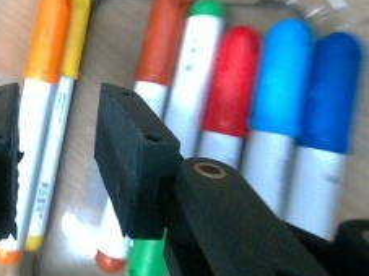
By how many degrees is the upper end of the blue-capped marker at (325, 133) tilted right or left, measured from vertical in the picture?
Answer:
10° right.
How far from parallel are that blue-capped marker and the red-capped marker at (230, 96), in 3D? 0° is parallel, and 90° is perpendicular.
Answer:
2°.
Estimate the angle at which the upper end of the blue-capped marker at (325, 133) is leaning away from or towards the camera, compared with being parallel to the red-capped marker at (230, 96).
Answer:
1° towards the camera.
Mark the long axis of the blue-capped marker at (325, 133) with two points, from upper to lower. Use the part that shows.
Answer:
(343, 33) and (308, 232)
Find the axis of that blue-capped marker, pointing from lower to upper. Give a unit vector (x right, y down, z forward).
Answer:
x=0.19, y=-0.98, z=0.01
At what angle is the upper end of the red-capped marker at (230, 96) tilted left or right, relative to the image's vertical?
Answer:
13° right.
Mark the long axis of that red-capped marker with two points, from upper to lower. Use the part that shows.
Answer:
(245, 26) and (215, 163)
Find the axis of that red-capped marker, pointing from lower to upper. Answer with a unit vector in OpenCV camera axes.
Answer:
x=0.22, y=-0.97, z=0.01
